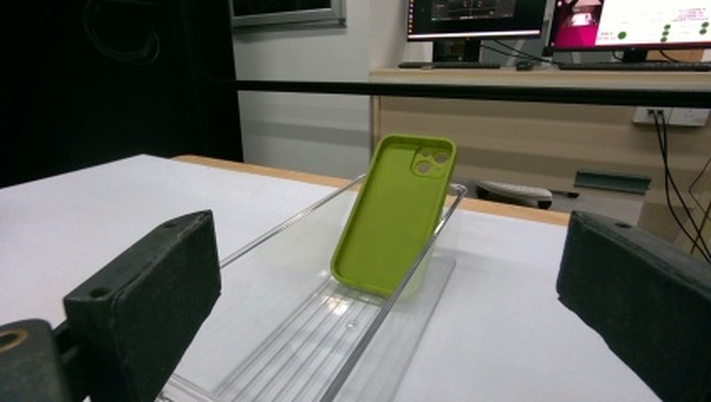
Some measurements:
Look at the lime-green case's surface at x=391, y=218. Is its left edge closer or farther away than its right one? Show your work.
Normal (right, down, forward): [-0.26, -0.51, -0.82]
Result: farther away
